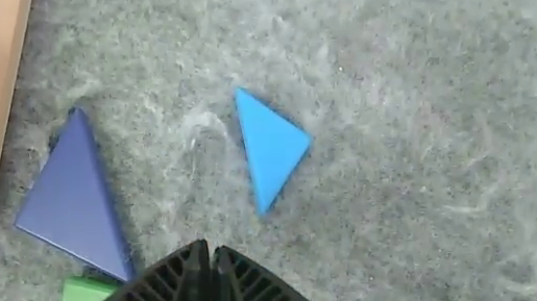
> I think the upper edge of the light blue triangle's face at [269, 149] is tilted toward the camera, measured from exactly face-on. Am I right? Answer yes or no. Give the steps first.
Normal (right, down, forward): x=0.12, y=-0.14, z=-0.98
Result: No.
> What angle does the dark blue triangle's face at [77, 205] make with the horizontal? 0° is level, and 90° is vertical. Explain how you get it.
Normal (right, down, forward): x=0.10, y=-0.14, z=-0.99
Up: x=0.11, y=-0.14, z=-0.98
Result: 1 degree.
